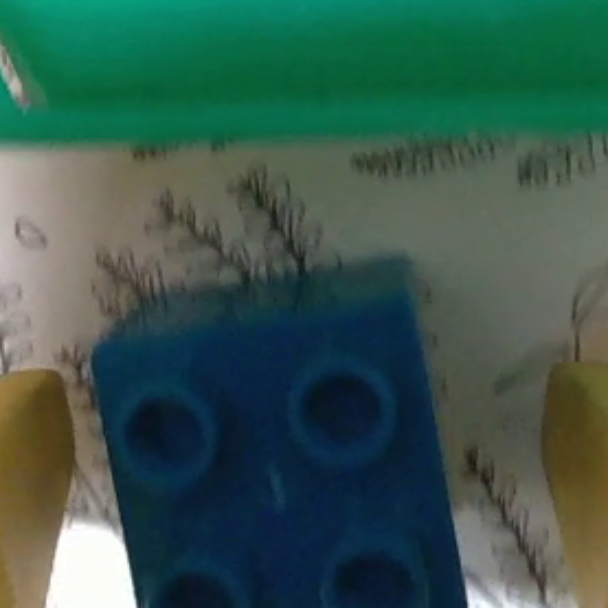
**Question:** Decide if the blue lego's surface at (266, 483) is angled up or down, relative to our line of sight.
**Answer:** down

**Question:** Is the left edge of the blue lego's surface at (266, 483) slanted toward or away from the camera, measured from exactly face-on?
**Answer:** away

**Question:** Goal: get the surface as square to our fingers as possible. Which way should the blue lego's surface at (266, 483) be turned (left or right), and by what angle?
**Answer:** turn it right by 7°

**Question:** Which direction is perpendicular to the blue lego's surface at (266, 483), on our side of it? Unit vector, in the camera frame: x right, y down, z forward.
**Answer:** [-0.10, 0.17, -0.98]

